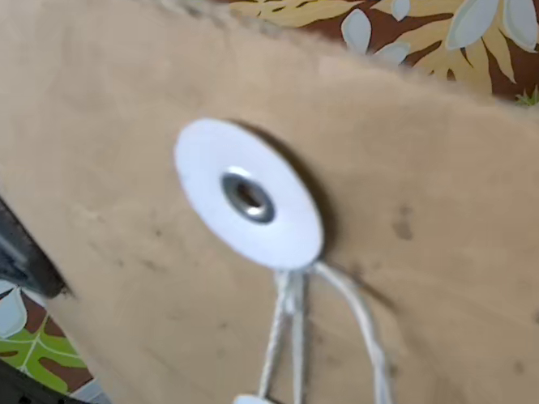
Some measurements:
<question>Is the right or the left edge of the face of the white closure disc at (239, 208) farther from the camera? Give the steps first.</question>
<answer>Normal (right, down, forward): x=-0.55, y=0.62, z=-0.56
Result: left</answer>
